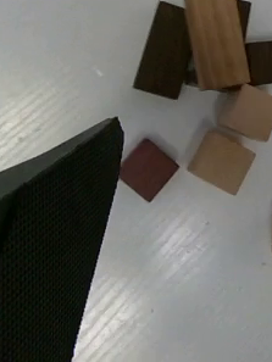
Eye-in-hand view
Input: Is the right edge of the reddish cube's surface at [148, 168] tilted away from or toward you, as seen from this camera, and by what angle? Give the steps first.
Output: Normal (right, down, forward): x=0.07, y=0.11, z=-0.99
Result: Away by 5°.
